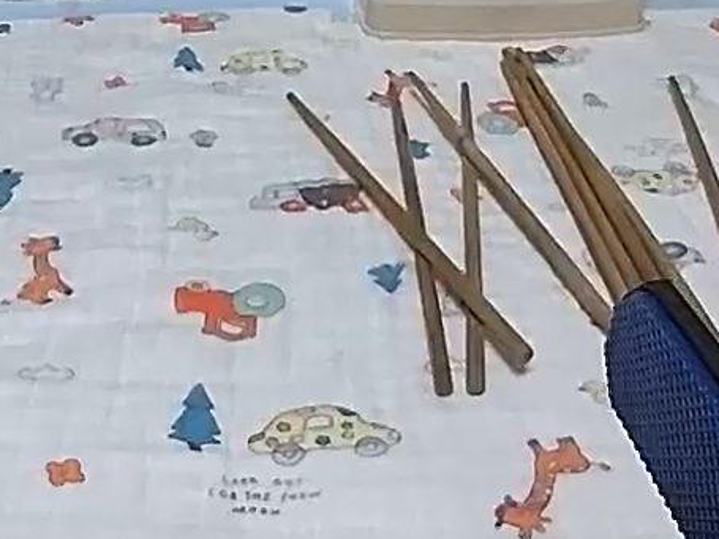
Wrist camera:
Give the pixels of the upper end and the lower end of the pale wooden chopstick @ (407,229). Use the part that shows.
(286,93) and (528,363)

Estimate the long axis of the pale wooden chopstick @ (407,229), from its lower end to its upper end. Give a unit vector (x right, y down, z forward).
x=-0.44, y=-0.57, z=0.69

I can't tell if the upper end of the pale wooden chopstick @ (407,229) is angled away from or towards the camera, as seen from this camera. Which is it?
Away from the camera

